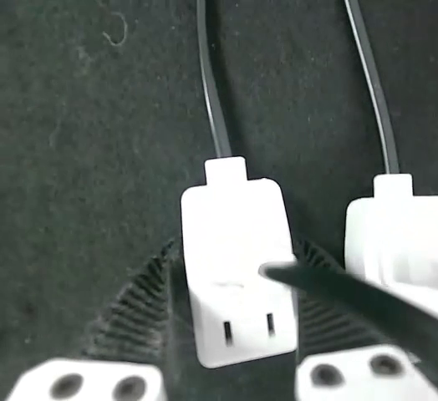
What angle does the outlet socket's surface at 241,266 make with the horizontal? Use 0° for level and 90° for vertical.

8°

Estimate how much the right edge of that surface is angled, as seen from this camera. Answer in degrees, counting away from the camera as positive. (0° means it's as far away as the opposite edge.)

0

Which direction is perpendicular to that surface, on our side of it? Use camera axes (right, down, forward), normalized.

[-0.07, -0.03, -1.00]

